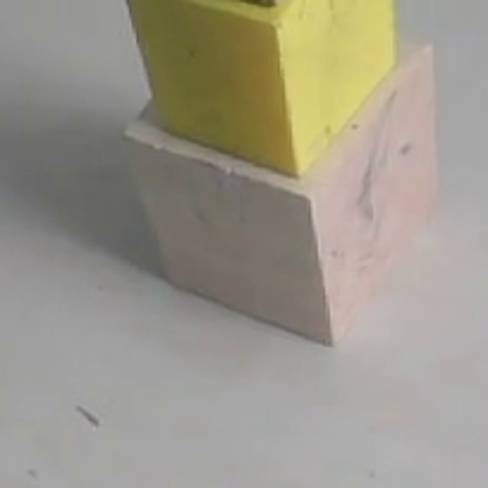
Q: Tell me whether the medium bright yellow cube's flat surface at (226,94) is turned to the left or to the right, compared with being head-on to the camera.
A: Left
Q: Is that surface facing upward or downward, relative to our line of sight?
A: Down
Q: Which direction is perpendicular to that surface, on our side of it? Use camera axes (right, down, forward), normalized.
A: x=-0.54, y=0.68, z=-0.50
